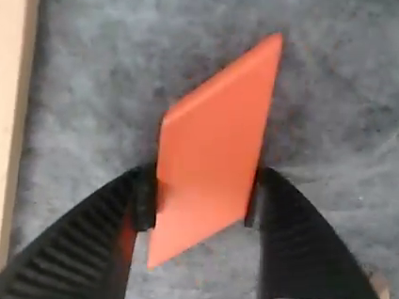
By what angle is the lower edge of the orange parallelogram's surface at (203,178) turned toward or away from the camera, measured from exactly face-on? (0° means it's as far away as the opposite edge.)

away by 34°

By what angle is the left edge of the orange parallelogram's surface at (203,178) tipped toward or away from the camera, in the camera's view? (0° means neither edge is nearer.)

toward by 2°

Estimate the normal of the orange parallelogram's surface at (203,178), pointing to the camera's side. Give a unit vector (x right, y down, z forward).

(0.02, 0.50, -0.87)

